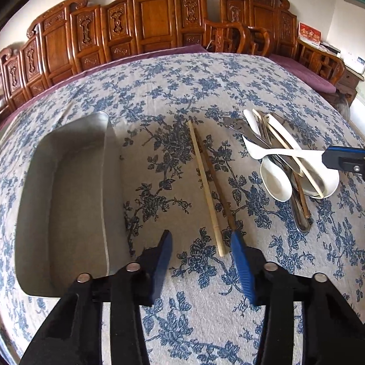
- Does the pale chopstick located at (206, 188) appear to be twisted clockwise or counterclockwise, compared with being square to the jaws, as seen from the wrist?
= Counterclockwise.
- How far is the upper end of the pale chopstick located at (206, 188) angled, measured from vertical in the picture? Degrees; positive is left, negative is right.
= 14
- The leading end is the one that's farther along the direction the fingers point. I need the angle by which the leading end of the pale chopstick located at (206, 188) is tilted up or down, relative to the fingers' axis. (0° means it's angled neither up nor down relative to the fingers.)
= 45° up.
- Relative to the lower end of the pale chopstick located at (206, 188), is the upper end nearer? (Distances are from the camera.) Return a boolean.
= False
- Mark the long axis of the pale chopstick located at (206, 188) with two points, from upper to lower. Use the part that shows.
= (189, 120) and (223, 256)
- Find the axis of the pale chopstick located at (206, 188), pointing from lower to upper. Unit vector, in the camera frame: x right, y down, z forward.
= x=-0.14, y=-0.83, z=0.54
